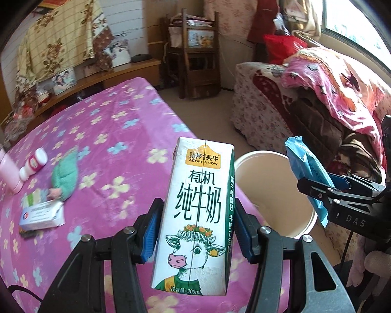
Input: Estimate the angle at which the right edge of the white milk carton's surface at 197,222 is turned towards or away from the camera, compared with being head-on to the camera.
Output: Away by 4°
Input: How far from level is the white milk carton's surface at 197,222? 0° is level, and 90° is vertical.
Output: 10°
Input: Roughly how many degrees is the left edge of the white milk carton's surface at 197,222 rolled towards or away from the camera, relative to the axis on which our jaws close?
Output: Towards by 2°
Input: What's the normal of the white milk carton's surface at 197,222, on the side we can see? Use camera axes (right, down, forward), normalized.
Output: [0.05, -0.54, -0.84]
